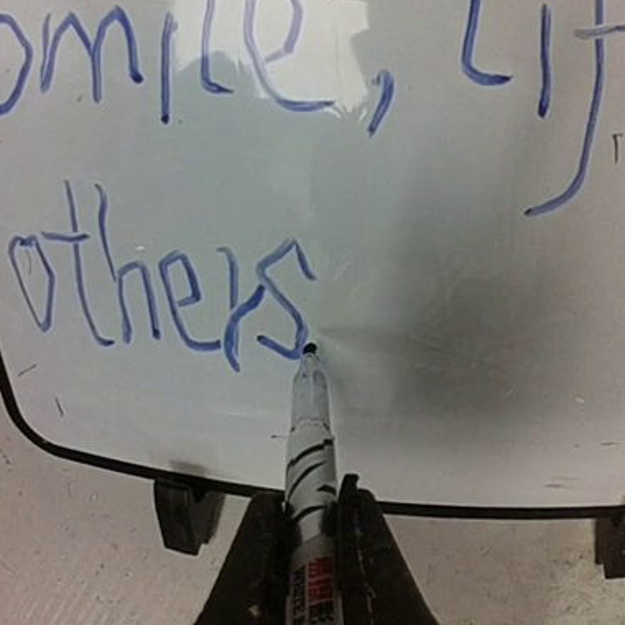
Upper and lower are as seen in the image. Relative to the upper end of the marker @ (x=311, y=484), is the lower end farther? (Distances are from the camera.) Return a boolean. false
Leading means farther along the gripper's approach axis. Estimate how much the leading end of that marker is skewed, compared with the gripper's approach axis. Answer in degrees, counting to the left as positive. 0
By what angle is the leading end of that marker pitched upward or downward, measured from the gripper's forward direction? downward by 10°
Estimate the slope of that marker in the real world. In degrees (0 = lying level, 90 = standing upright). 38°
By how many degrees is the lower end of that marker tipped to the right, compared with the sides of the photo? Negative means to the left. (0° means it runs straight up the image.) 0
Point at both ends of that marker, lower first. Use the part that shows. (x=311, y=624) and (x=311, y=344)
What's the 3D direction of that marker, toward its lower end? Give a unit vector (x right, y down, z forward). x=0.00, y=0.41, z=-0.91
